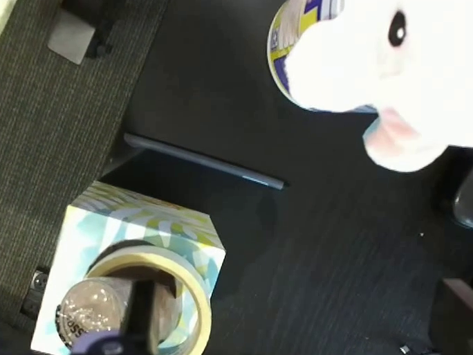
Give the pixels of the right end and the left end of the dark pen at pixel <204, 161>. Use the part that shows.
<284, 186> and <123, 135>
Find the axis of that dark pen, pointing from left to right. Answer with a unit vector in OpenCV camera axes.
[0.94, 0.29, 0.18]
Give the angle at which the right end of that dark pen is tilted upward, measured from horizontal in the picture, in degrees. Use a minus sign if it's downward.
-17
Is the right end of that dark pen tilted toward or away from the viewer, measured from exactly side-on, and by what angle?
6° away
